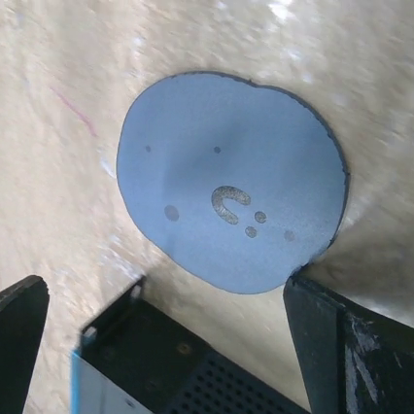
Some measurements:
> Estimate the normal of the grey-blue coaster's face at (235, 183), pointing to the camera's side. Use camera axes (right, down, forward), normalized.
(-0.51, 0.41, -0.76)
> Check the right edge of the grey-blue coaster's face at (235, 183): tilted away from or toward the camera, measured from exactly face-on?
toward the camera
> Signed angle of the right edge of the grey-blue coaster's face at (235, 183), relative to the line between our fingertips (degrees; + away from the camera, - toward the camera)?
-35
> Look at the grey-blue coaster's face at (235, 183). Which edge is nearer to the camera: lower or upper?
the upper edge
